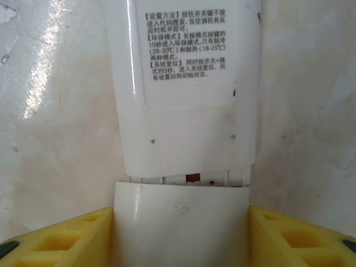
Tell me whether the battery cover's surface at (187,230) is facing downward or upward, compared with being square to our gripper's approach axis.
Upward.
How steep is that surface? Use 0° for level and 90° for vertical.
17°.
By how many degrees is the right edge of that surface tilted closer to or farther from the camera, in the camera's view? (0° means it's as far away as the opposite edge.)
Farther from the camera by 5°.
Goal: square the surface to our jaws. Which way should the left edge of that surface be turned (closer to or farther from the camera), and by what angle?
Turn it farther from the camera by 2°.
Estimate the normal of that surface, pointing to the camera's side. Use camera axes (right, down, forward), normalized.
(0.03, -0.03, -1.00)
